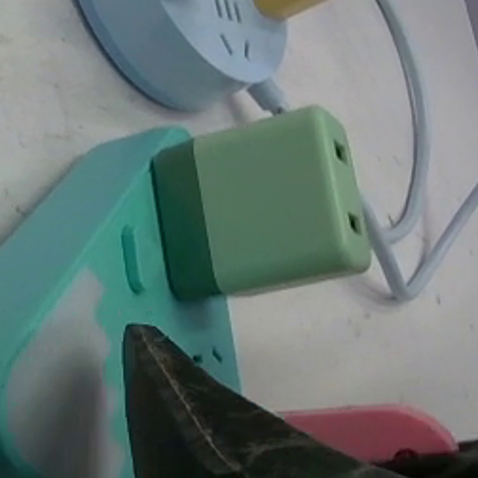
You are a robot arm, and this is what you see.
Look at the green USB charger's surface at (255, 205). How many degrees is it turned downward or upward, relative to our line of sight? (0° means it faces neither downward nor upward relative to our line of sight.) 8 degrees up
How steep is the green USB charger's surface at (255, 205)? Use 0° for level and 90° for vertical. 76 degrees
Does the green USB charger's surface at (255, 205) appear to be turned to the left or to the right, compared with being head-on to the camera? Left
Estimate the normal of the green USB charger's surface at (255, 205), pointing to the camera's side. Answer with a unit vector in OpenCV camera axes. [-0.30, -0.09, -0.95]
